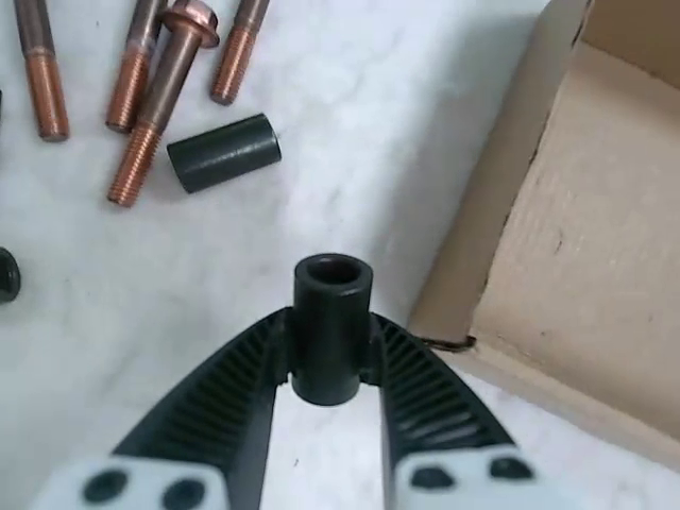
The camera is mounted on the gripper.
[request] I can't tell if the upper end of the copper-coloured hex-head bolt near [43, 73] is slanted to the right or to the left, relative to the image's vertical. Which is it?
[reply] left
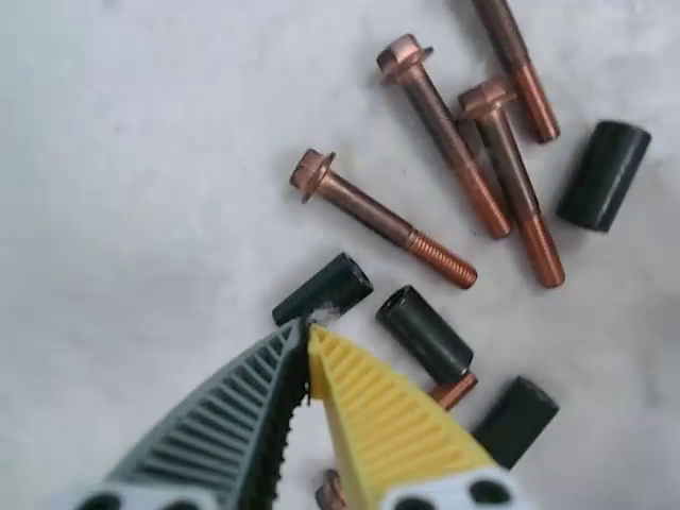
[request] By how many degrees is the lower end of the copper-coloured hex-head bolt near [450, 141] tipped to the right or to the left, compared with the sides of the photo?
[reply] 30 deg right
